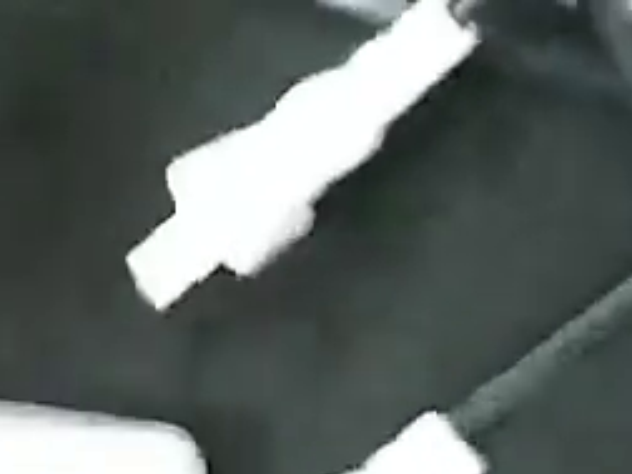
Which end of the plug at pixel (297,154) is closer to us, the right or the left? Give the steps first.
Ends: left (138,289); right (461,13)
Axis, right to left (right, down, forward): x=-0.76, y=0.62, z=0.19
Result: right
